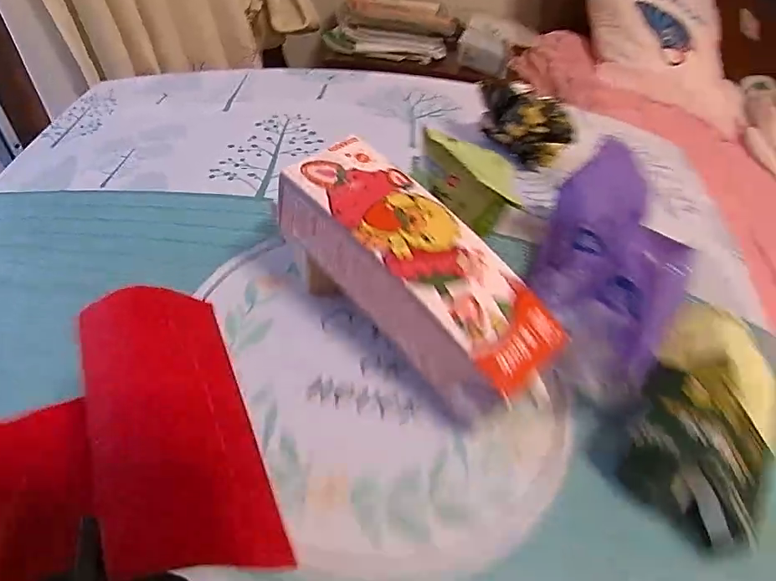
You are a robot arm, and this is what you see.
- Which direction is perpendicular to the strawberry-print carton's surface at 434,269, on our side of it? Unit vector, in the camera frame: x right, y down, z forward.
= x=0.24, y=-0.56, z=-0.79
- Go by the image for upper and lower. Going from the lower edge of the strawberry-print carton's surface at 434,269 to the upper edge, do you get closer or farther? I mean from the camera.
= farther
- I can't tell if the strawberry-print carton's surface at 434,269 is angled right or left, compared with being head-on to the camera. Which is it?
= right
